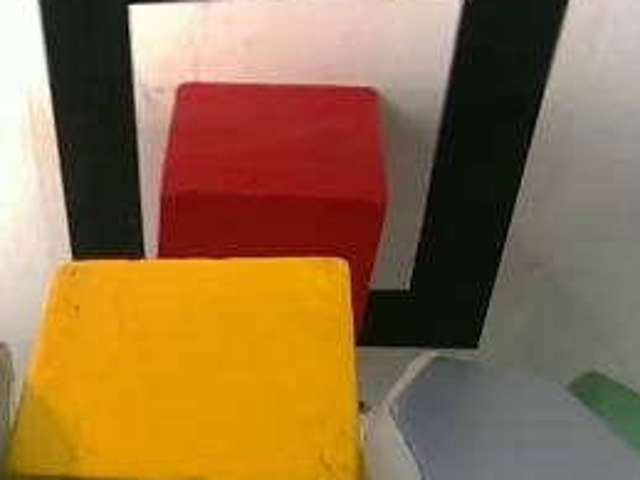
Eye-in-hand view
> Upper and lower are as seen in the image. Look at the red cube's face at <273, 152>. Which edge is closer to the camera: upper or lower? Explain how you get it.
Normal (right, down, forward): (0.14, -0.79, -0.60)
Result: lower
